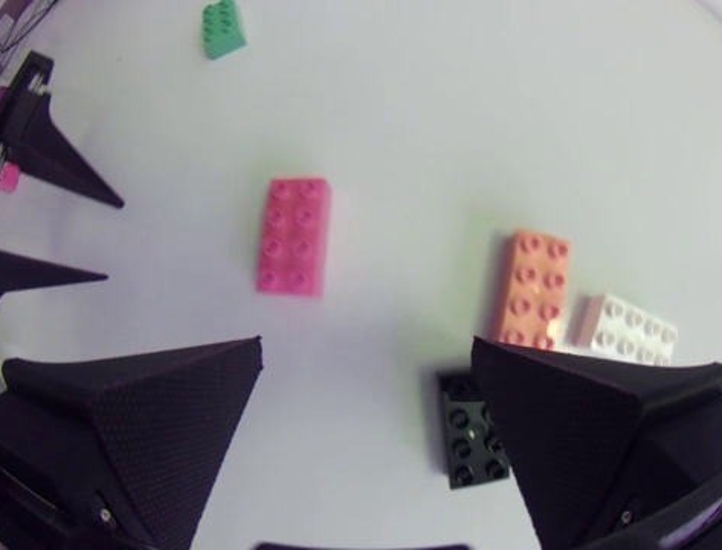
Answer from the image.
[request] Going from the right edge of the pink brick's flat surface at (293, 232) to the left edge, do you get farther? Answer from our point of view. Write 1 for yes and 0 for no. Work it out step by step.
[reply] Normal (right, down, forward): (-0.10, -0.12, -0.99)
Result: 1
